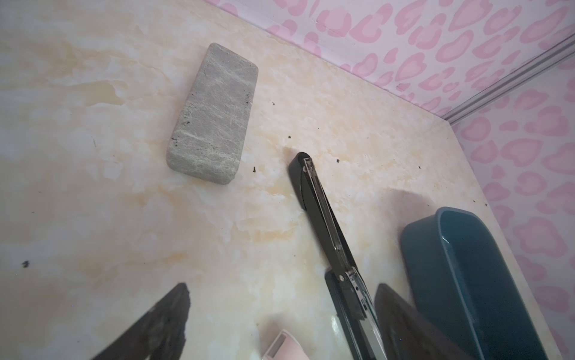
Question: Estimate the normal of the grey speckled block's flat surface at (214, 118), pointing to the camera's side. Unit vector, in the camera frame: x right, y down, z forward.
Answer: [0.48, -0.39, -0.78]

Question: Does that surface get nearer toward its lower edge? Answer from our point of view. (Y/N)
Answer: Y

